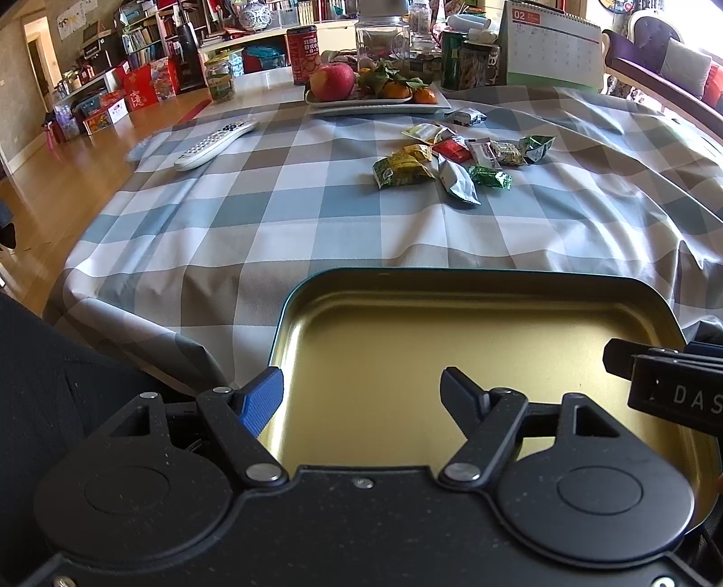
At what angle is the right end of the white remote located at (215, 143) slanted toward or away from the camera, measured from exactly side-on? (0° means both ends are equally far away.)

away from the camera by 37 deg

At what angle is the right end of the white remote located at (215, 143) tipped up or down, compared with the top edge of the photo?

up by 33 deg

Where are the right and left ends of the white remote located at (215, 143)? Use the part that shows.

(256, 118) and (176, 170)

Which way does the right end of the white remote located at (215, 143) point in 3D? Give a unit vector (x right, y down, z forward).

[0.42, -0.70, 0.58]

